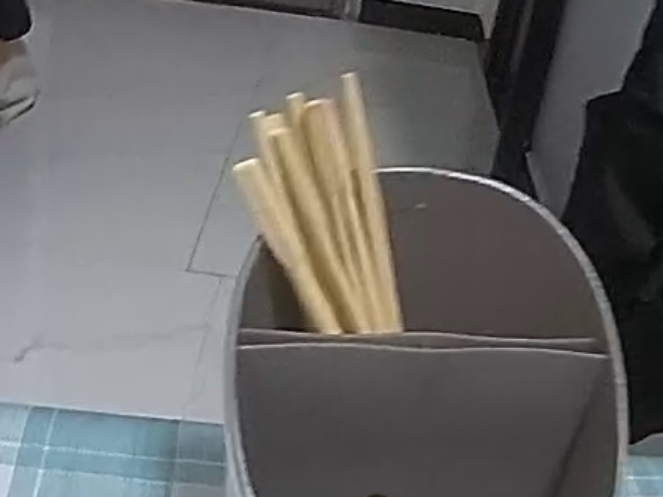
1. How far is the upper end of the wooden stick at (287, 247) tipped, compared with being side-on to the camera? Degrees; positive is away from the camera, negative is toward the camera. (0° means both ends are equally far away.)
-21
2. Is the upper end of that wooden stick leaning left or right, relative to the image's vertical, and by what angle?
Left by 27°
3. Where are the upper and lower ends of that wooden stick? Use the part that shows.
(243, 160) and (331, 334)
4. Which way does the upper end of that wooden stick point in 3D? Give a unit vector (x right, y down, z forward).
(-0.40, -0.84, -0.37)
